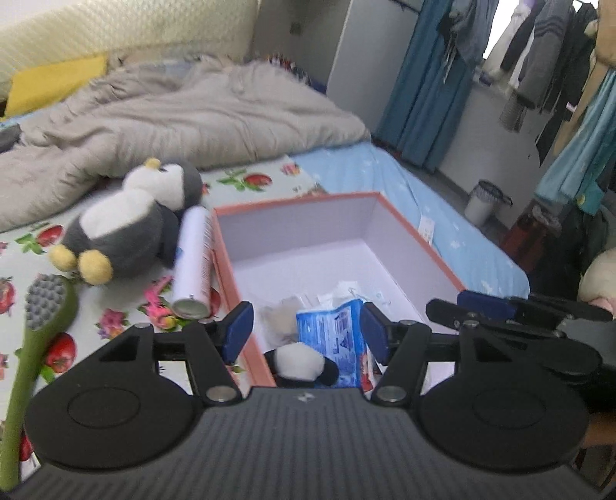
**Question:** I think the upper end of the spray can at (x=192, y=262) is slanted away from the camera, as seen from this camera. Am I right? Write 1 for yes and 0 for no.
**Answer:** 1

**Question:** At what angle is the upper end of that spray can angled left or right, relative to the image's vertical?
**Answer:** right by 3°

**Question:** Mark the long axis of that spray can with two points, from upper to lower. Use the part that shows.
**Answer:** (x=197, y=205) and (x=191, y=319)

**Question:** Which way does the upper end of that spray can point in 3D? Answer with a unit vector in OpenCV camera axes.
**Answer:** (-0.22, -0.74, 0.64)

